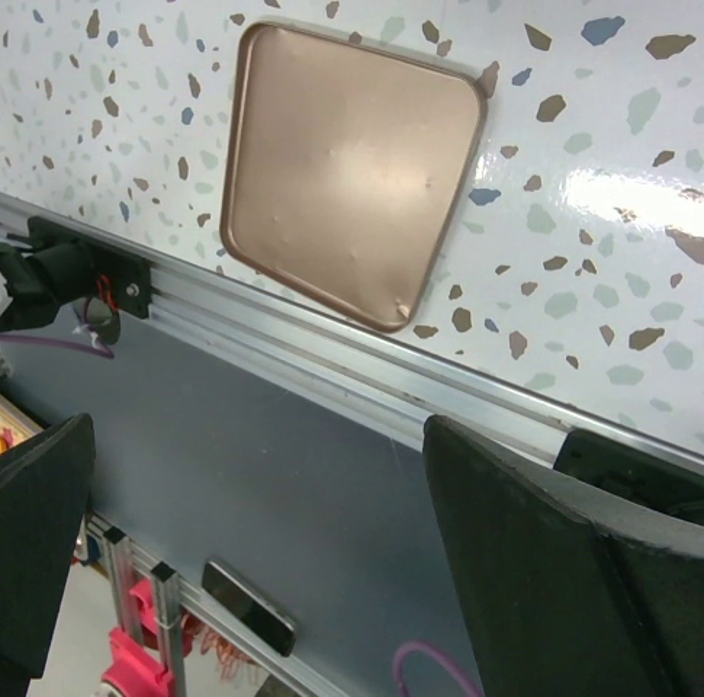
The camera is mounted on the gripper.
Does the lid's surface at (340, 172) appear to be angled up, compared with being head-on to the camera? nope
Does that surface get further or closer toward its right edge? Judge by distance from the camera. closer
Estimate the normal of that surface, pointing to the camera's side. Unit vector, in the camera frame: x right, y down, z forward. (-0.49, 0.40, -0.77)
